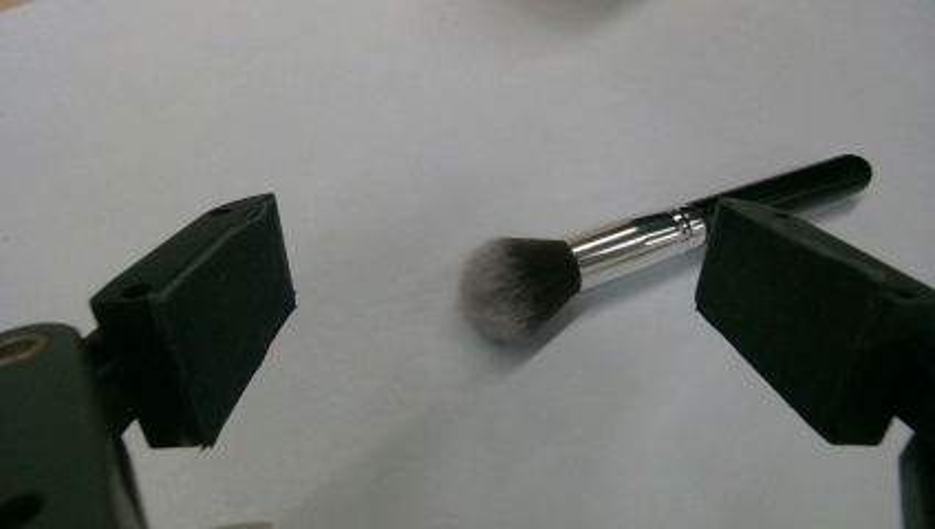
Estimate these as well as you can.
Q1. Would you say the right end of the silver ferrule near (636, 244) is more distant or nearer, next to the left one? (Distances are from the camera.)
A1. more distant

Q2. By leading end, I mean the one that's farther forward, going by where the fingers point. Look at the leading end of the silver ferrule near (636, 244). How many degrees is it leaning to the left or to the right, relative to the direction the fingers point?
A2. to the right by 72°

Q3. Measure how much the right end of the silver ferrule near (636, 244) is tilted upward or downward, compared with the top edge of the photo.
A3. upward by 17°

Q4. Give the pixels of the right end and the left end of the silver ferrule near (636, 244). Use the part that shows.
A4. (705, 223) and (572, 263)

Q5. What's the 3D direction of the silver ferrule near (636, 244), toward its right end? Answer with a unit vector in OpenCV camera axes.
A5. [0.93, -0.26, 0.24]

